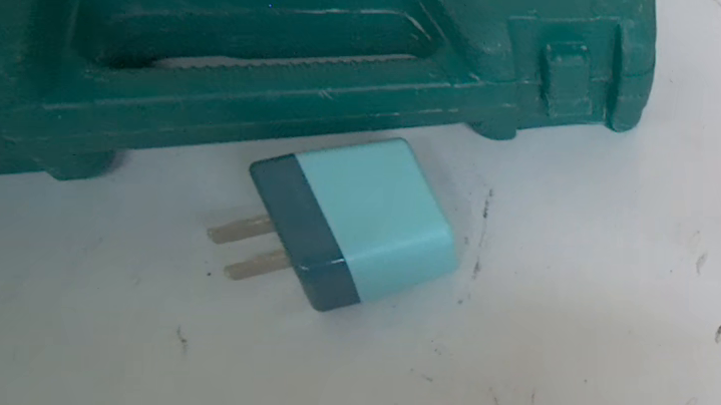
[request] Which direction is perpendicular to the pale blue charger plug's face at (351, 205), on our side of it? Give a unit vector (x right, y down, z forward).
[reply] x=-0.07, y=-0.50, z=-0.86
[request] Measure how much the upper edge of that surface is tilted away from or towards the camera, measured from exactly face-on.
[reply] Away by 30 degrees.
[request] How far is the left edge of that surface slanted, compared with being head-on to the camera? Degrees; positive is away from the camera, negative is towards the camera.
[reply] 5
